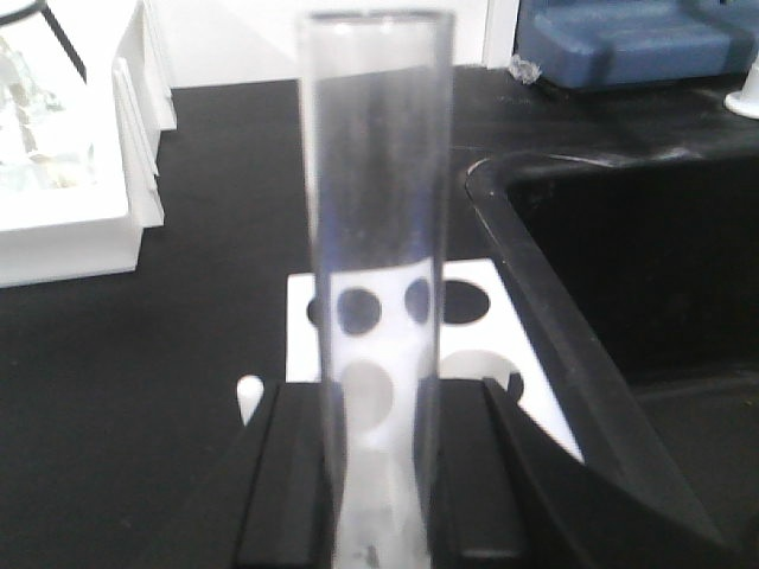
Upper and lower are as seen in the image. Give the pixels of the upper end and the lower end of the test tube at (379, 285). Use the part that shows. (383, 11) and (376, 568)
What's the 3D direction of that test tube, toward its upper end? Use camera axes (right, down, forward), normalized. (0.01, -0.89, -0.46)
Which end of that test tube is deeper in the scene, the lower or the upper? Lower
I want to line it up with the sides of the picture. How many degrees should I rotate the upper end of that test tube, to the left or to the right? Turn it left by 1°
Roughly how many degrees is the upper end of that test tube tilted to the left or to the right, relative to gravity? Right by 2°
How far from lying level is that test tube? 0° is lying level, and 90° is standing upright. 76°
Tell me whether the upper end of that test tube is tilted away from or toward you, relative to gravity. Away
